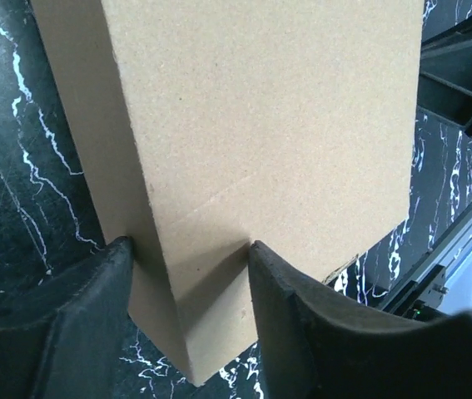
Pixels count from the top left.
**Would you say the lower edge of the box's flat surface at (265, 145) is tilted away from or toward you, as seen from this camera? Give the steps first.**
Normal (right, down, forward): (0.66, 0.22, -0.72)
Result: Away

